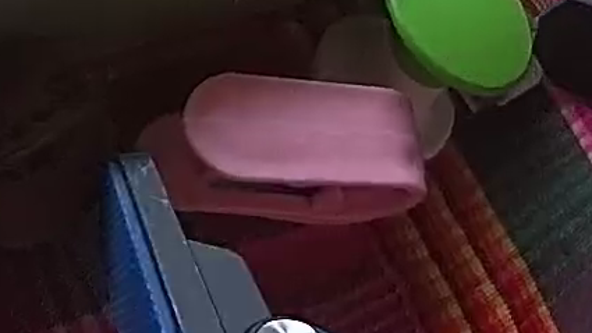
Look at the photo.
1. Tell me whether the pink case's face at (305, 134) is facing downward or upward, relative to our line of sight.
upward
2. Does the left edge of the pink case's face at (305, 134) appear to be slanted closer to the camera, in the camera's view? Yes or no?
yes
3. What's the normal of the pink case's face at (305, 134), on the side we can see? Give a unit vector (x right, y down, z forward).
x=0.47, y=-0.39, z=-0.79
